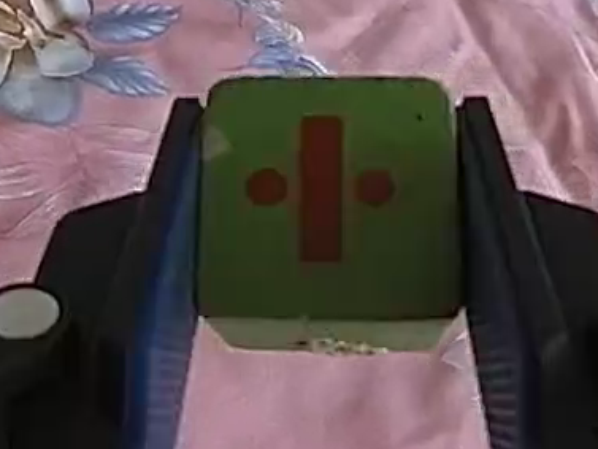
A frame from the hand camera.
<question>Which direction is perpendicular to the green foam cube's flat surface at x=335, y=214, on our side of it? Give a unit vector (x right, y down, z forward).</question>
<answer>(-0.08, -0.18, -0.98)</answer>
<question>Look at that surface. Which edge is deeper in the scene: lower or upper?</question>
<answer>upper</answer>
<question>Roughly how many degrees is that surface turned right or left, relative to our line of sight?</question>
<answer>left by 2°</answer>
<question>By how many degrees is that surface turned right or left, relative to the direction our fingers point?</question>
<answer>left by 4°</answer>
